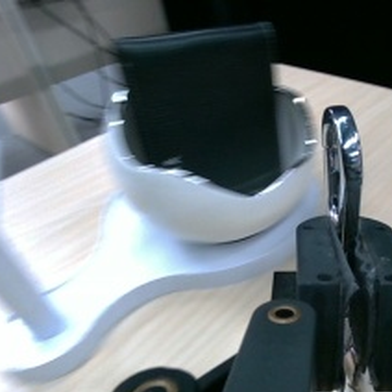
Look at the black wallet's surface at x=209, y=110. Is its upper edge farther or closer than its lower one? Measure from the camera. closer
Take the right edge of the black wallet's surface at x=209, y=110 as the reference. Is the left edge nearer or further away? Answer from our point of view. nearer
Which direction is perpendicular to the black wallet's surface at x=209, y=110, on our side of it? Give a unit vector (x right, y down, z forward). [0.40, 0.33, -0.85]
